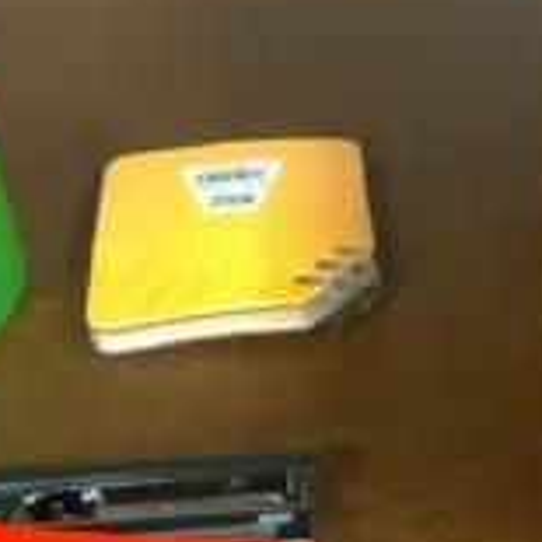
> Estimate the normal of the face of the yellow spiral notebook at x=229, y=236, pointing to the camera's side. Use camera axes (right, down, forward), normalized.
[-0.12, -0.73, -0.68]
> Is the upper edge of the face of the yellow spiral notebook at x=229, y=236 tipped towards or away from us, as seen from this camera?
away from us
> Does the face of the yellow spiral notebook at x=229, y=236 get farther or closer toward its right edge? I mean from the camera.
closer
